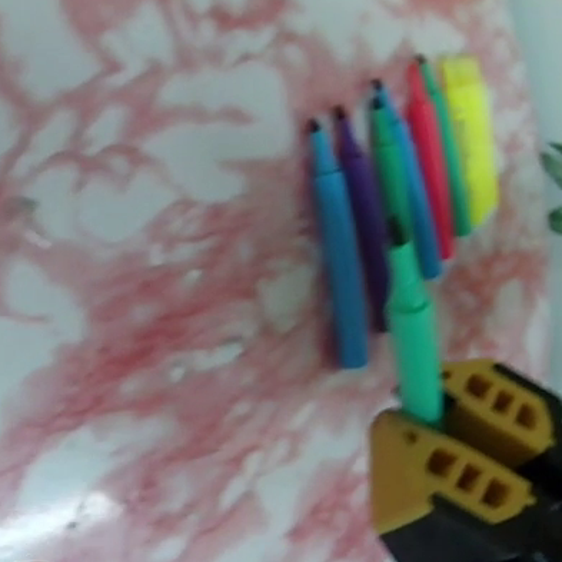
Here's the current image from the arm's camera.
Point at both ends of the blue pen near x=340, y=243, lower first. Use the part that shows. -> x=354, y=368 and x=315, y=120
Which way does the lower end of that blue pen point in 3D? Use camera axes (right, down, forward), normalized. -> [0.16, 0.96, 0.24]
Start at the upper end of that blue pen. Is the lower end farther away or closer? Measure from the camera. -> Farther away
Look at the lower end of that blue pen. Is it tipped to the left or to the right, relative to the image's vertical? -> Right
